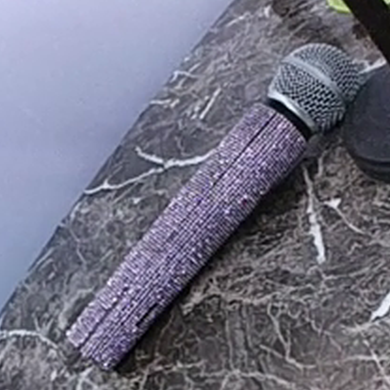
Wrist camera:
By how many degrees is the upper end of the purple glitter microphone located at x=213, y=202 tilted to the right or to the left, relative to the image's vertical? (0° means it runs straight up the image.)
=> Right by 40 degrees.
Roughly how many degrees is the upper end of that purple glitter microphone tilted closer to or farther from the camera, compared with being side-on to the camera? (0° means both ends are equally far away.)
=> Farther by 2 degrees.
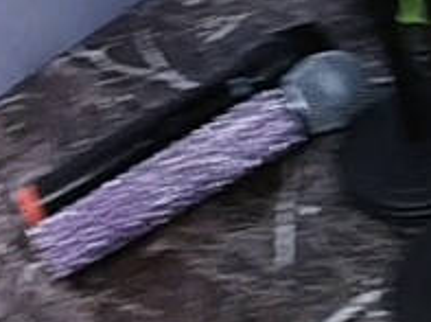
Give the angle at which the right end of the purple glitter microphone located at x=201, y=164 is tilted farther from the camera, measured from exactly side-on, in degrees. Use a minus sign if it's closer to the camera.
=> -1
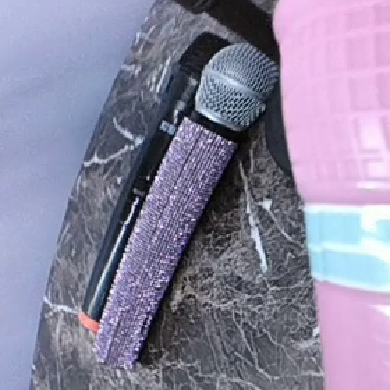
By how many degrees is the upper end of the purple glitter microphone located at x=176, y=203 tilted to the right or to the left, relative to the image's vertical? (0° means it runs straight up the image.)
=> Right by 24 degrees.
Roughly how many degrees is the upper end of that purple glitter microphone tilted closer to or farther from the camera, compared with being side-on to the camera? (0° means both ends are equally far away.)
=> Closer by 18 degrees.
